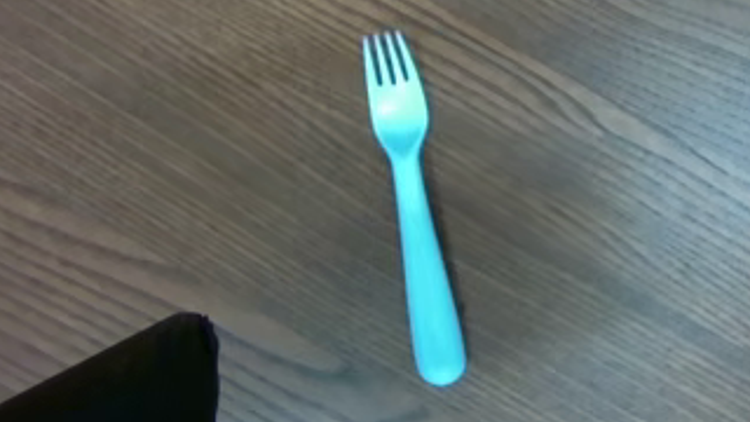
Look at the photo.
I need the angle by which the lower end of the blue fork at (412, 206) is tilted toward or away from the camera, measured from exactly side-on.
away by 2°
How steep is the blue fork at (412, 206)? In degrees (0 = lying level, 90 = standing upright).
0°
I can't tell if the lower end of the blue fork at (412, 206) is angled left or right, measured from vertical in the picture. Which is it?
right
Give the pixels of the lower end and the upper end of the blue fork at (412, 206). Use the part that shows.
(444, 386) and (382, 34)
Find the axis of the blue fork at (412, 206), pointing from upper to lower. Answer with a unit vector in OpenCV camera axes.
x=0.18, y=0.98, z=0.03
